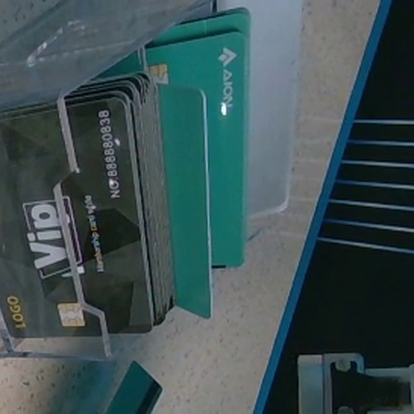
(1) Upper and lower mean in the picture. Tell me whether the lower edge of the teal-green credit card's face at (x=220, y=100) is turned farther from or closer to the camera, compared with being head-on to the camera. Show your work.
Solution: Normal (right, down, forward): [0.02, 0.40, -0.91]
Result: farther from the camera
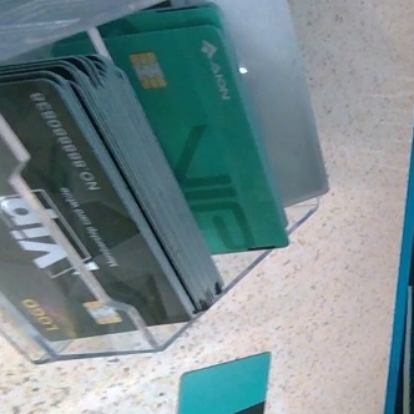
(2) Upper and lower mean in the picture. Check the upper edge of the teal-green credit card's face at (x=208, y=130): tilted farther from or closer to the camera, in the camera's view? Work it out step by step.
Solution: Normal (right, down, forward): [-0.25, 0.56, -0.79]
Result: closer to the camera
